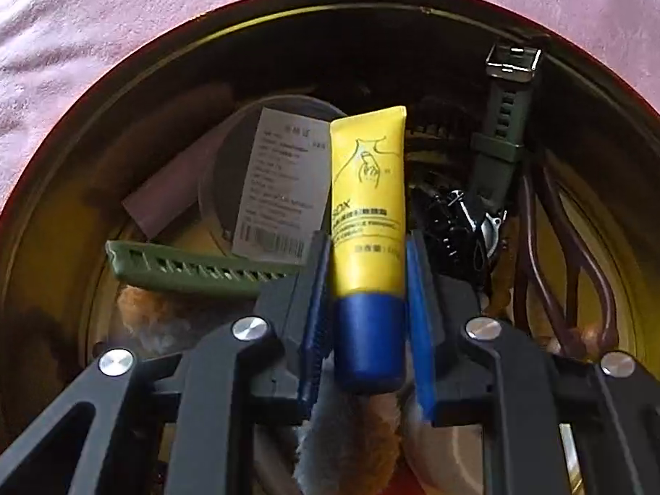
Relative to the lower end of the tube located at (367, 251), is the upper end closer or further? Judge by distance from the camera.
further
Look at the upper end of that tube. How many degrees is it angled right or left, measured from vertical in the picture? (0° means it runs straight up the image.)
left by 1°
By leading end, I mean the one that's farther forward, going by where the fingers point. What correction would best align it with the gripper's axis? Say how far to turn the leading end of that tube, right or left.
turn it right by 1°
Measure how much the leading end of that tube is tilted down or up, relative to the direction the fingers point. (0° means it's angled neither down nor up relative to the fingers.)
up by 36°
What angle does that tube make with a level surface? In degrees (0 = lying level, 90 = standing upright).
7°
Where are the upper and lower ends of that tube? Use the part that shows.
(366, 105) and (369, 394)
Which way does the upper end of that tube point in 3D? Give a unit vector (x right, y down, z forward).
x=0.03, y=-0.91, z=0.40
